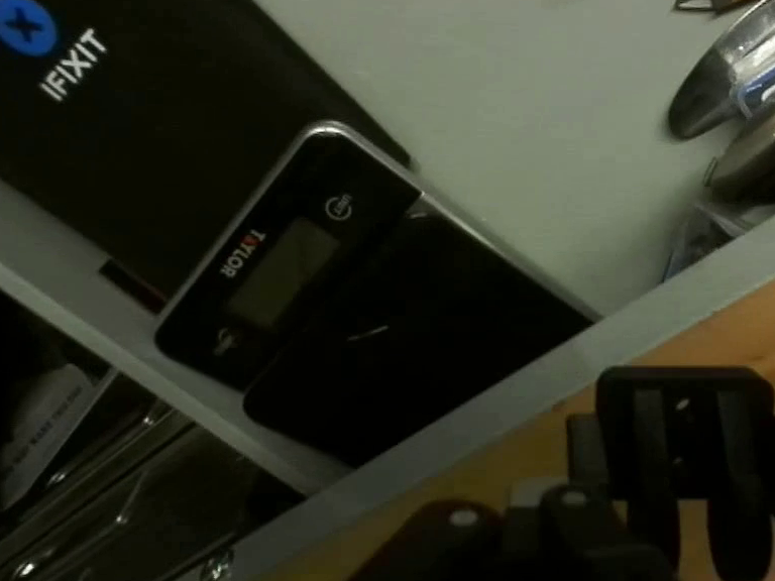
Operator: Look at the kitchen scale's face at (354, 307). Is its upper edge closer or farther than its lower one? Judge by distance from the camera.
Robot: Closer
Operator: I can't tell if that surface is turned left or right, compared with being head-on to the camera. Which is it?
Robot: Left
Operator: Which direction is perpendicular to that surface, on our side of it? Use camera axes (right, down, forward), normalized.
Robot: (-0.10, 0.50, -0.86)
